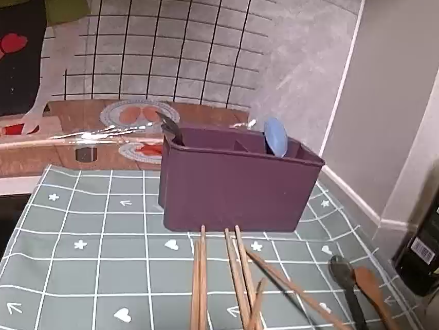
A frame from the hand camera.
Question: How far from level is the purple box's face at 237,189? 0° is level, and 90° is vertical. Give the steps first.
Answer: Normal (right, down, forward): (0.26, 0.41, -0.87)
Up: (0.19, -0.92, -0.35)
Result: 89 degrees

